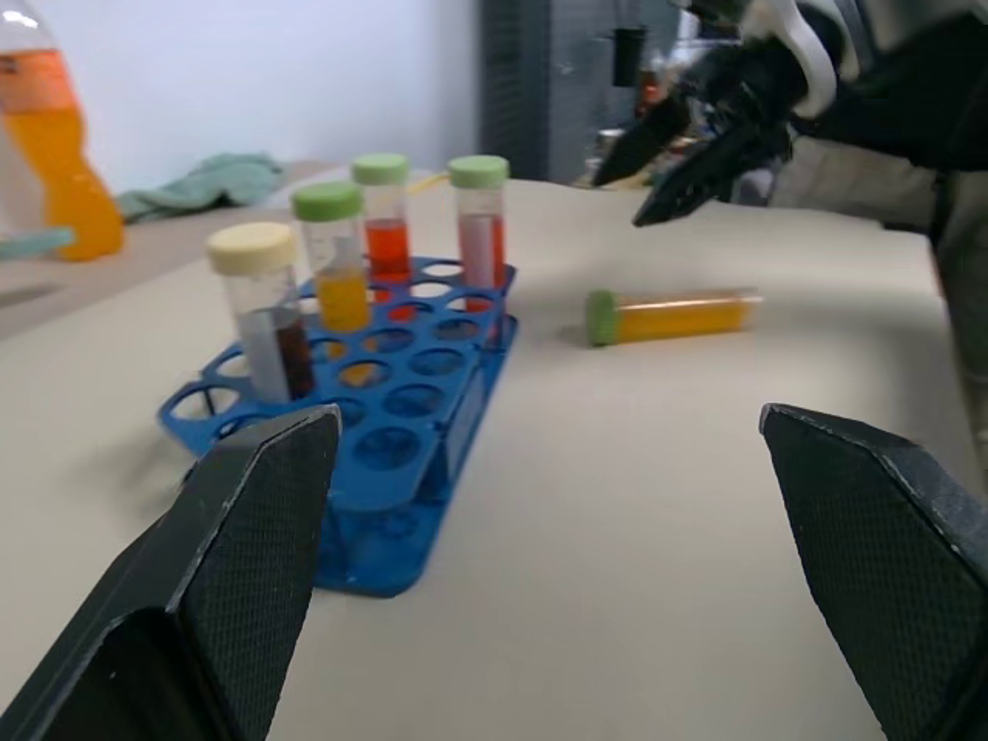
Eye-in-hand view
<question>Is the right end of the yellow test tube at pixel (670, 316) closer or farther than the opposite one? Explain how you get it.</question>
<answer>Ends: right (760, 309); left (586, 323)
Axis, left to right (right, down, forward): x=0.99, y=-0.09, z=0.14
Result: farther</answer>
